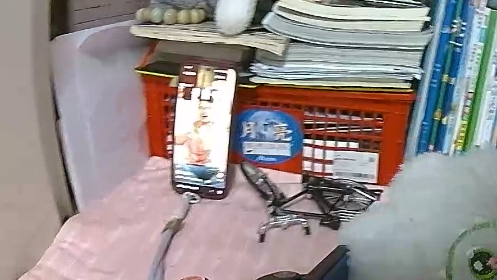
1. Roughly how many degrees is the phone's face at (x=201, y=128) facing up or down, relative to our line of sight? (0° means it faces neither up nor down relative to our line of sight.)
8° down
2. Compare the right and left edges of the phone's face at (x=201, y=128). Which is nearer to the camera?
Right
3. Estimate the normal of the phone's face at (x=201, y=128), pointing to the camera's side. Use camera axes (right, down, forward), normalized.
x=-0.22, y=0.16, z=-0.96
